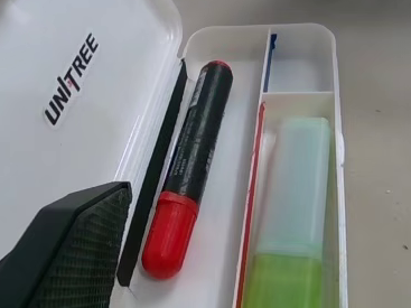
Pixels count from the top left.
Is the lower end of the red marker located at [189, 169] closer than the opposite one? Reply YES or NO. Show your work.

Ends: lower [157, 278]; upper [220, 61]
Axis, upper to lower (right, down, forward): (-0.20, 0.77, -0.61)
Result: YES

